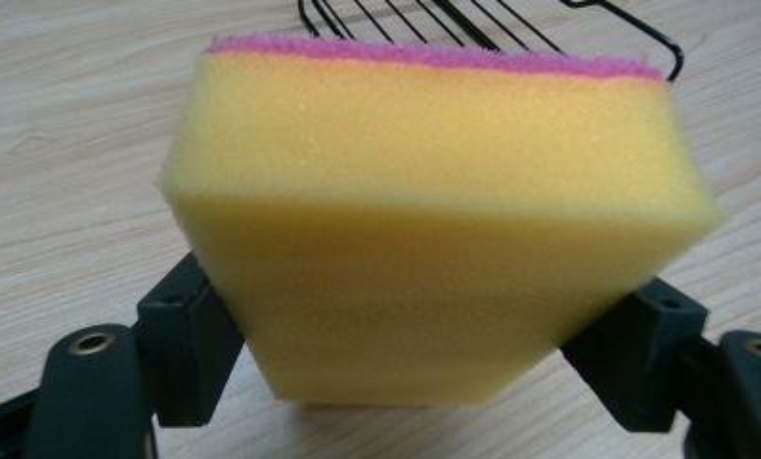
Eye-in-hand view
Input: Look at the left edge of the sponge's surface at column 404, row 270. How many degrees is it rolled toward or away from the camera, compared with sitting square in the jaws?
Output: 2° away from the camera.
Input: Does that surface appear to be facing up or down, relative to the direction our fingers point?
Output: Down.
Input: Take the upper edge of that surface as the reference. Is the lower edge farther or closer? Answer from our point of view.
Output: Farther.
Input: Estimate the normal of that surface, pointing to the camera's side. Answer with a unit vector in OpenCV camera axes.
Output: (0.01, 0.82, -0.57)
